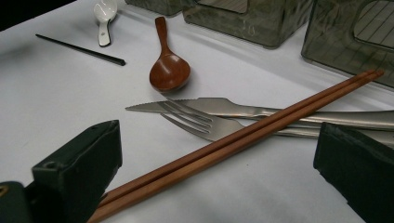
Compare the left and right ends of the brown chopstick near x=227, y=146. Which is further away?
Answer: right
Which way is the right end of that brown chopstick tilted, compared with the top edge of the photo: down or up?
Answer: up
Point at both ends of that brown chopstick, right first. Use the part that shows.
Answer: x=380, y=69 and x=87, y=215
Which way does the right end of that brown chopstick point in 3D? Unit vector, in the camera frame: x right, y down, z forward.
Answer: (0.90, -0.42, 0.11)
